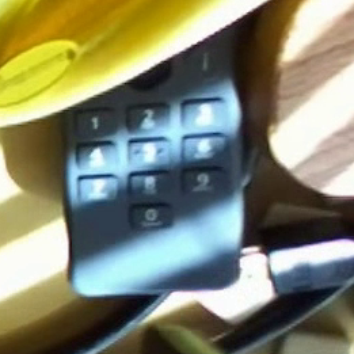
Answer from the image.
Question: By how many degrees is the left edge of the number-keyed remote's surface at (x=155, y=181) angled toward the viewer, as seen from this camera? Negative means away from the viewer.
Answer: 4

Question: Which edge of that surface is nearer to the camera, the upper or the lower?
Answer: upper

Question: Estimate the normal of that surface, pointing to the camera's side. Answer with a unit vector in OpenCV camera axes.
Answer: x=0.08, y=0.31, z=-0.95

